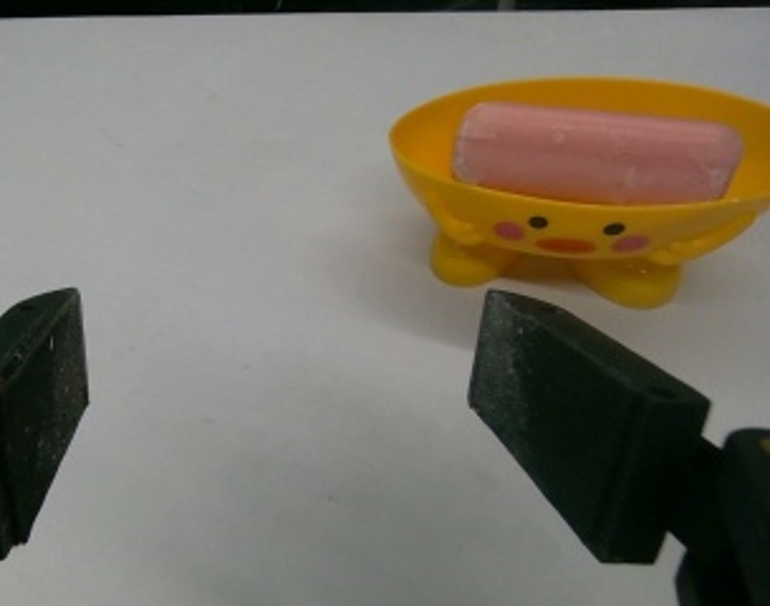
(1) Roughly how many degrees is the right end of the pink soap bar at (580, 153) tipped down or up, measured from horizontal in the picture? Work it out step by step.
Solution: Ends: right (735, 171); left (456, 139)
Result: Down by 7 deg
